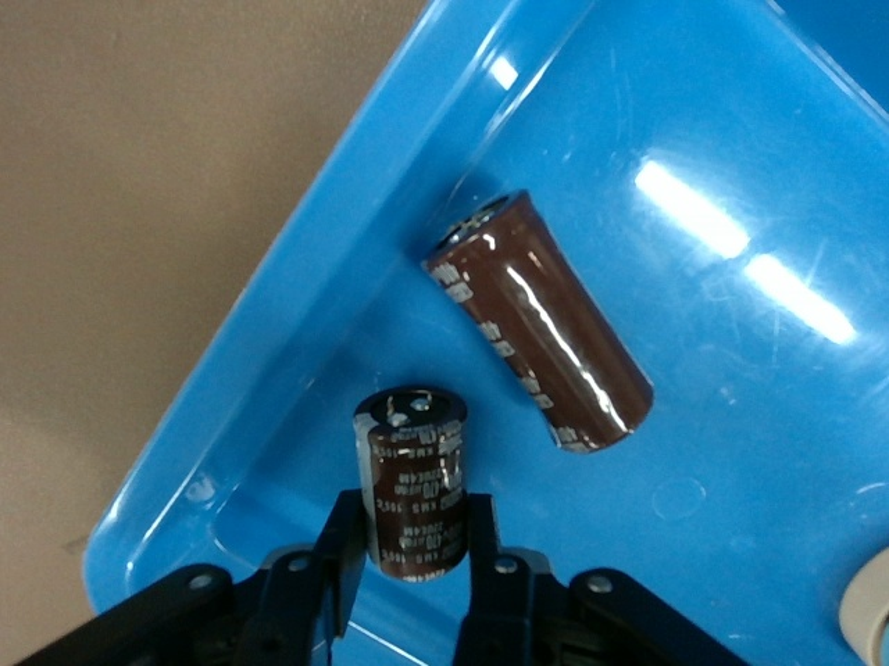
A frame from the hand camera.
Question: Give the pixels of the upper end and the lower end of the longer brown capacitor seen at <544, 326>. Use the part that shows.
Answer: <473, 213> and <617, 442>

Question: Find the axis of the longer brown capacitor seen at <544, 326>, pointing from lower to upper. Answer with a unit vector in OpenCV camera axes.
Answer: [-0.55, -0.79, -0.28]

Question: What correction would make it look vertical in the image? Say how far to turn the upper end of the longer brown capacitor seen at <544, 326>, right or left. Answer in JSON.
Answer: {"turn": "right", "degrees": 32}

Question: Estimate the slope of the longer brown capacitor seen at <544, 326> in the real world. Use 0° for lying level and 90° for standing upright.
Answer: 1°

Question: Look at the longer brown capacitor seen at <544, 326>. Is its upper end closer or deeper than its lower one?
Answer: Closer

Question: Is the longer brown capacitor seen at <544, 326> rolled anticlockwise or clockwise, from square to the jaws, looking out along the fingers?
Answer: Anticlockwise

